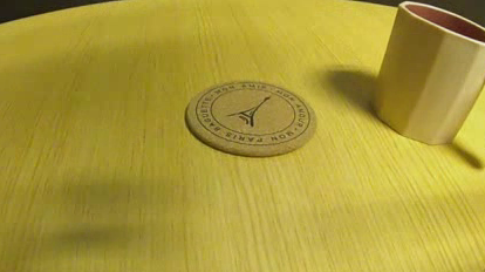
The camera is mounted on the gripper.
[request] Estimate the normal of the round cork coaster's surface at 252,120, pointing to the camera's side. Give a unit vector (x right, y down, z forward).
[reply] x=0.07, y=-0.77, z=-0.64
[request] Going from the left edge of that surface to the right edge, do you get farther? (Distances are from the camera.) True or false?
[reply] true
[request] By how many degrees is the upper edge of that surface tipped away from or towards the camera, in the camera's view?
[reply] away by 53 degrees
